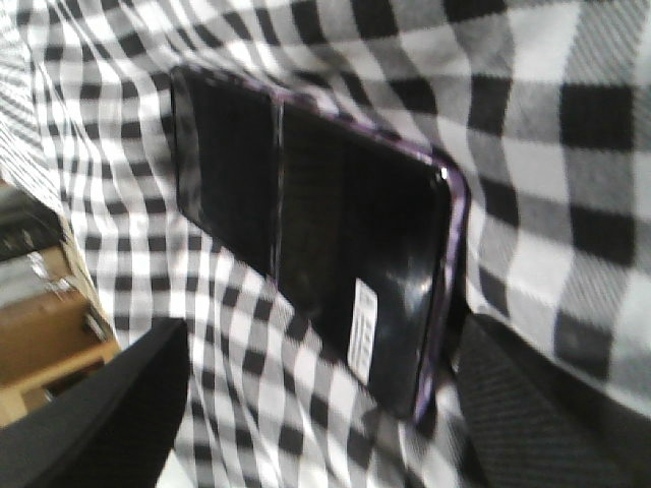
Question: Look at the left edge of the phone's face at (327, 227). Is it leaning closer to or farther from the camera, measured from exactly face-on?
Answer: farther

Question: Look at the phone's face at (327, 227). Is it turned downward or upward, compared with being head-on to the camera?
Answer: down

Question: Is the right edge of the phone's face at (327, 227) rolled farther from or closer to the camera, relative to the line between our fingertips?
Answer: closer

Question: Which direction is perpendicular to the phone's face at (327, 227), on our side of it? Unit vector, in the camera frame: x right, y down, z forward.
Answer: [-0.79, 0.26, -0.55]

